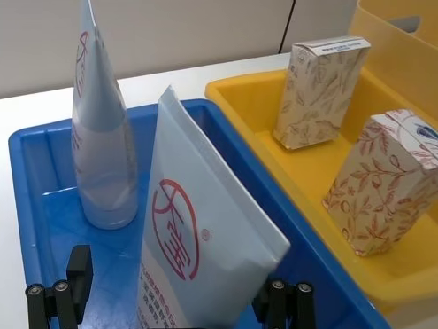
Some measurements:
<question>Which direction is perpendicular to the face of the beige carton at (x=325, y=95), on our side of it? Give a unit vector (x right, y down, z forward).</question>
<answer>x=0.47, y=0.55, z=-0.69</answer>
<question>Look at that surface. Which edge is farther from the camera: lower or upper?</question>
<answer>lower</answer>
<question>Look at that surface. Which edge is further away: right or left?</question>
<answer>right</answer>
